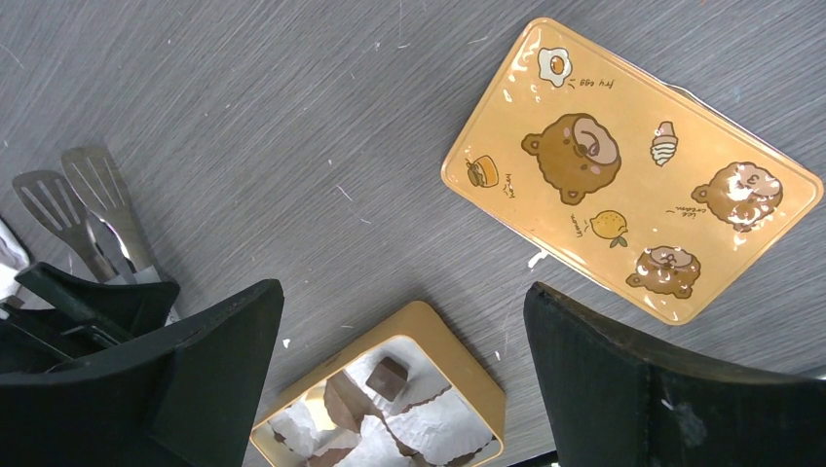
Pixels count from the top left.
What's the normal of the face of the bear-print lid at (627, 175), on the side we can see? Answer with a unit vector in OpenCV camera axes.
(-0.26, 0.31, -0.92)

